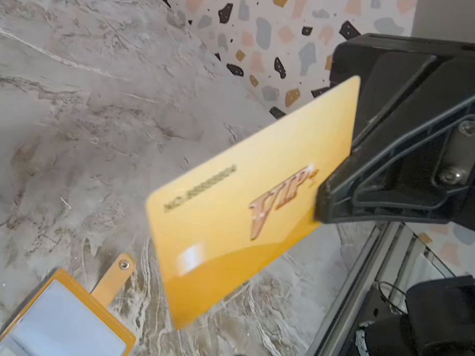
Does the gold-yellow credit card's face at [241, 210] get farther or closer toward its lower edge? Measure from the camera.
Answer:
farther
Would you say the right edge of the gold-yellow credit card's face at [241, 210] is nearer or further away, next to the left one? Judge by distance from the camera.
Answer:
further away
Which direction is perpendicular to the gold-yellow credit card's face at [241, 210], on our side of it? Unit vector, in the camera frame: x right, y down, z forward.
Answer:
x=0.69, y=0.39, z=-0.61
